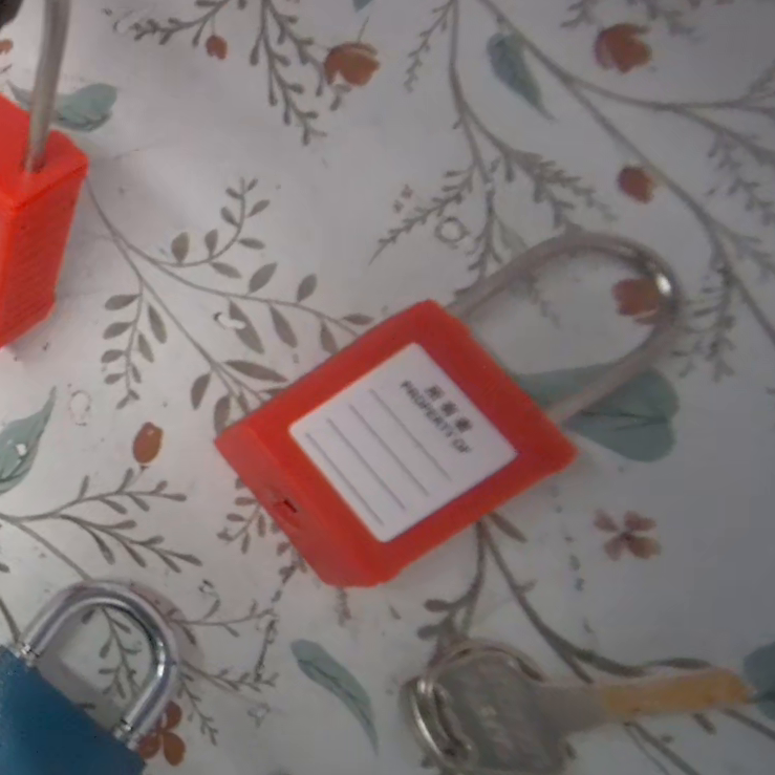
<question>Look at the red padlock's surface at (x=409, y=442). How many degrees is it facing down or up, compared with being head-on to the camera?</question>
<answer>up by 10 degrees</answer>
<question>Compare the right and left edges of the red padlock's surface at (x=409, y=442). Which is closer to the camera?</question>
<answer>left</answer>
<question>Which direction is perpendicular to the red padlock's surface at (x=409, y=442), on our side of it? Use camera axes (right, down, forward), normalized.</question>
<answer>[0.44, -0.21, -0.87]</answer>
